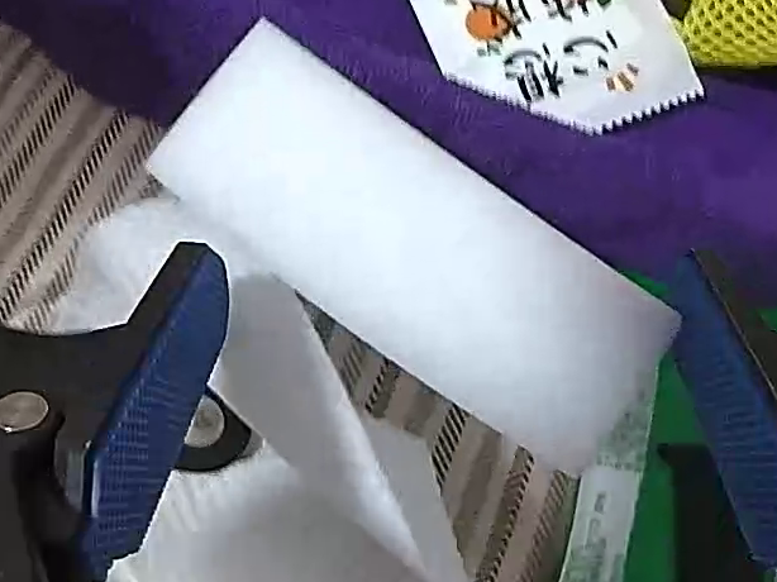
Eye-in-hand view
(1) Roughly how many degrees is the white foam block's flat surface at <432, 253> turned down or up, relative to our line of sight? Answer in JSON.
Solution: {"direction": "down", "degrees": 1}
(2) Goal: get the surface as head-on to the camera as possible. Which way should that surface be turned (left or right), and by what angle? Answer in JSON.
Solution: {"turn": "right", "degrees": 7}
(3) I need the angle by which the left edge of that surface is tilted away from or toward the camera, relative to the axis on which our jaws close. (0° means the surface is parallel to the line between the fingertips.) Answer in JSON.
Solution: {"direction": "away", "degrees": 6}
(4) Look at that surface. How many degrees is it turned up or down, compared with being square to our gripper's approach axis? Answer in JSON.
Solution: {"direction": "up", "degrees": 29}
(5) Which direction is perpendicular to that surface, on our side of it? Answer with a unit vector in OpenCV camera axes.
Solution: x=-0.17, y=0.06, z=-0.98
